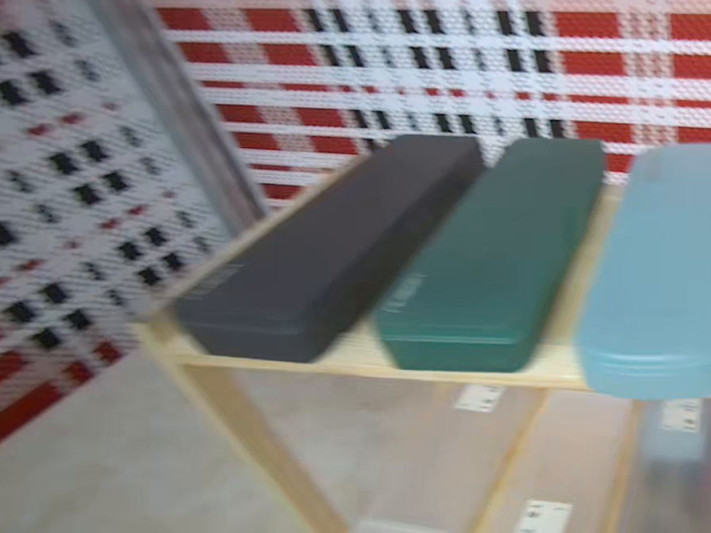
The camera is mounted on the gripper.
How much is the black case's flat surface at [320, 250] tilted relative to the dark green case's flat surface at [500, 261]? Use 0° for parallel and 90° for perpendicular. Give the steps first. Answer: Normal (right, down, forward): (-0.36, -0.82, -0.45)
Other normal: (-0.33, -0.84, -0.43)
Result: 2°.
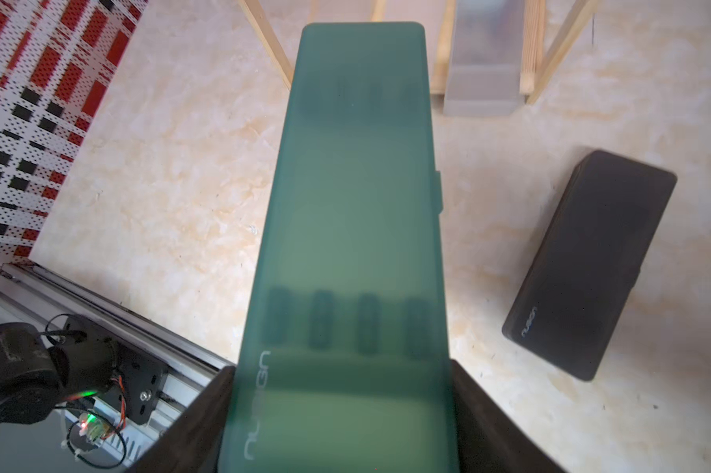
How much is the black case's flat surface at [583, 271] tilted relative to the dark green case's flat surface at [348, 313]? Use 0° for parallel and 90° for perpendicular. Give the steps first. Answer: Normal (right, down, forward): (-0.17, -0.26, -0.95)
Other normal: (0.03, -0.40, -0.91)
Result: 14°.
